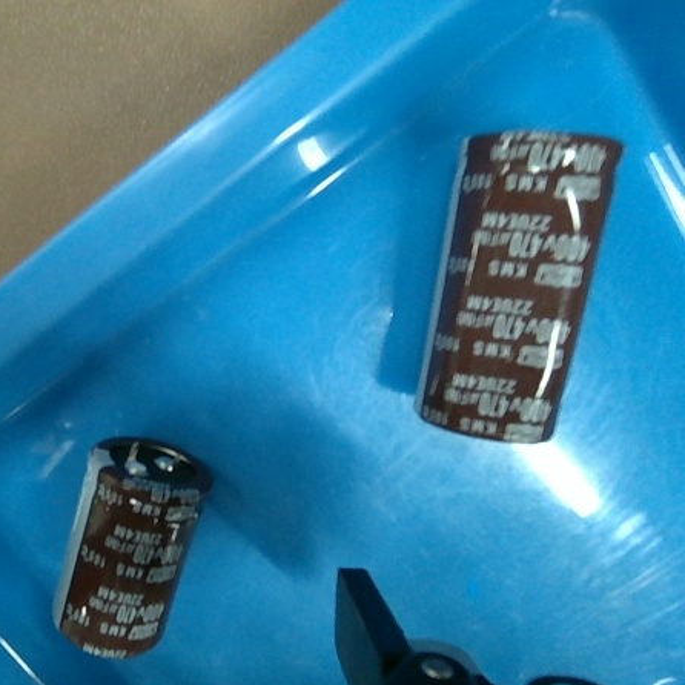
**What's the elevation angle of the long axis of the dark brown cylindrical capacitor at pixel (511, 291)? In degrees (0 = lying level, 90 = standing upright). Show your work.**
Ends: upper (548, 132); lower (477, 435)
Axis, lower to upper (right, down, forward): [0.15, -0.97, -0.18]
Up: [0.17, 0.18, -0.97]
Result: 1°

